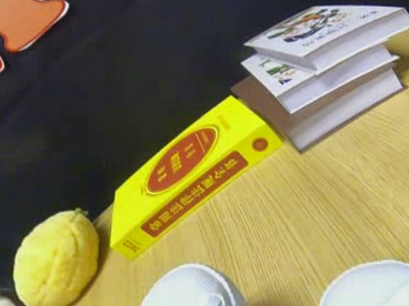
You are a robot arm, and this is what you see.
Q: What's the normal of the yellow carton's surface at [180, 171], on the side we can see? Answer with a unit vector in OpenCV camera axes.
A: (-0.66, -0.65, -0.37)
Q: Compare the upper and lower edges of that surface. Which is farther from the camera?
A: upper
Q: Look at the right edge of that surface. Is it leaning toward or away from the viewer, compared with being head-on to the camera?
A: toward
